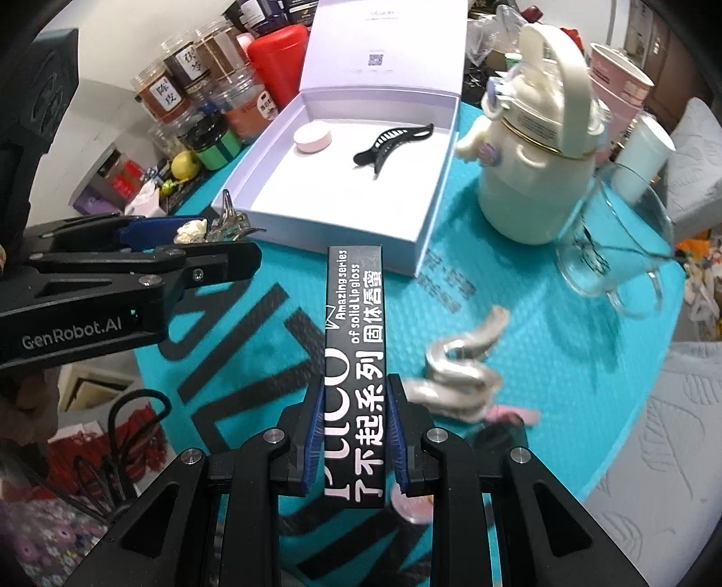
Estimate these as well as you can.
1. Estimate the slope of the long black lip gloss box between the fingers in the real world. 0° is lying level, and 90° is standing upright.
0°.
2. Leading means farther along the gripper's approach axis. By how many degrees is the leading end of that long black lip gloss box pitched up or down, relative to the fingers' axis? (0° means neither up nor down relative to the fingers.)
Up by 57°.
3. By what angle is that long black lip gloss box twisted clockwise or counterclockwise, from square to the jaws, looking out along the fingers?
0°.
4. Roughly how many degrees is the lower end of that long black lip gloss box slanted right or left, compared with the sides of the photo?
0°.
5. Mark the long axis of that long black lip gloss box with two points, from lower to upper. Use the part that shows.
(354,508) and (354,246)
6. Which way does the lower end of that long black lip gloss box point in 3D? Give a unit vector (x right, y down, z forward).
(0.01, 0.93, -0.36)
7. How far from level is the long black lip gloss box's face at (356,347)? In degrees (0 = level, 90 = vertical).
9°.
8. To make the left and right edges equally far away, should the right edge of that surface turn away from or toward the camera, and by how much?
Turn it away from the camera by 3°.
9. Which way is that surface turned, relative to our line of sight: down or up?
Up.
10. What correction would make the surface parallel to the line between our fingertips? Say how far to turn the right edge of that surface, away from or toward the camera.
Turn it away from the camera by 3°.
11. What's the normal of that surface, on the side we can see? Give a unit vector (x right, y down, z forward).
(-0.03, -0.34, -0.94)
